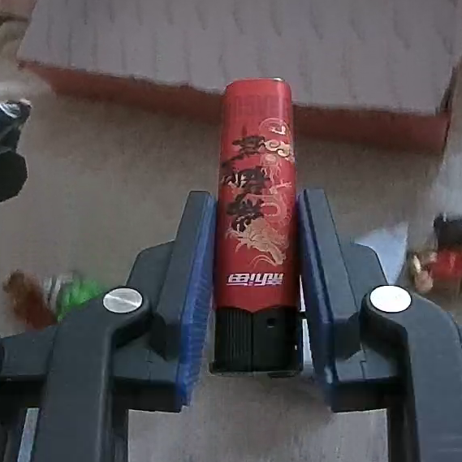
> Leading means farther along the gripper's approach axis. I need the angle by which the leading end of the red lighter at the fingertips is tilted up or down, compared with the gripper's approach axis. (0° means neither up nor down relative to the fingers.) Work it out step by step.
Ends: upper x=258, y=79; lower x=256, y=373
Axis, lower to upper (right, down, forward): [0.04, -0.90, 0.44]
Fingers: [0.05, -0.54, 0.84]
Result: 31 degrees up
